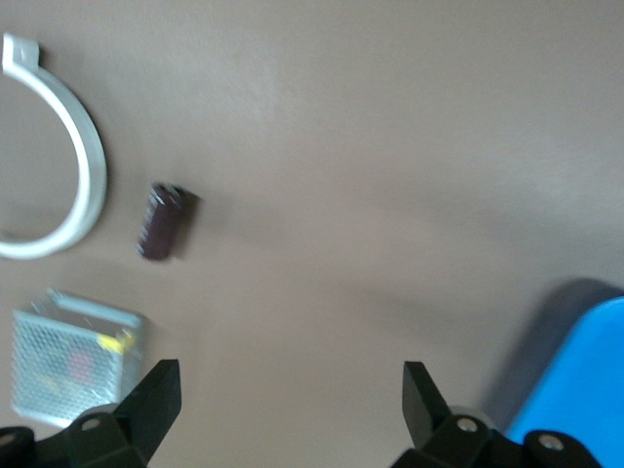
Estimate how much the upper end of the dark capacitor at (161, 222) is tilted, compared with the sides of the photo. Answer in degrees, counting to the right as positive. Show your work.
Ends: upper (173, 185); lower (149, 260)
Result: 18
